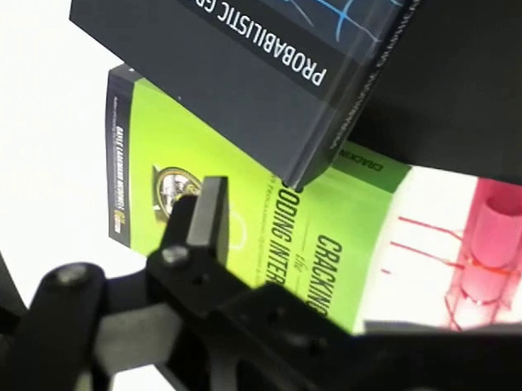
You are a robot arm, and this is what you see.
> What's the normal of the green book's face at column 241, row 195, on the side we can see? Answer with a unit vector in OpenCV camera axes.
(-0.55, 0.44, -0.71)
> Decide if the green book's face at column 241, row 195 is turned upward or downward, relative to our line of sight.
Down.
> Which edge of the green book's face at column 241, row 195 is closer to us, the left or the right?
Right.
